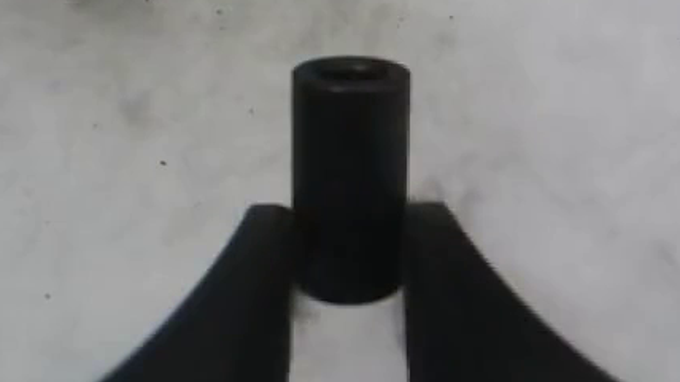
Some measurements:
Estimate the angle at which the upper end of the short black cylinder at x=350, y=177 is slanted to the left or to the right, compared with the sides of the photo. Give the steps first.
Ends: upper x=353, y=57; lower x=346, y=303
Result: 2° to the right
